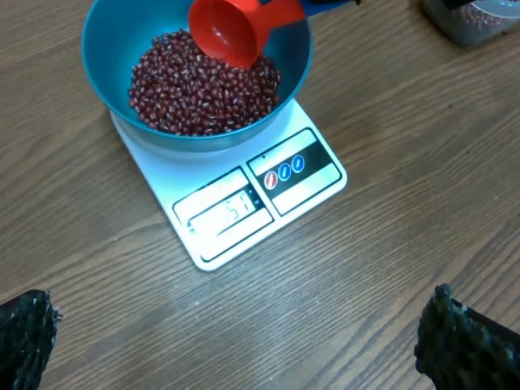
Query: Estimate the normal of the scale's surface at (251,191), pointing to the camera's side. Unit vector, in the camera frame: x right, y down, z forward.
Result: (0.14, -0.21, -0.97)
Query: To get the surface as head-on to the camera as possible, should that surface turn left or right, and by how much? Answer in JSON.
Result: {"turn": "left", "degrees": 7}
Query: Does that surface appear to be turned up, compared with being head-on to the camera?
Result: yes
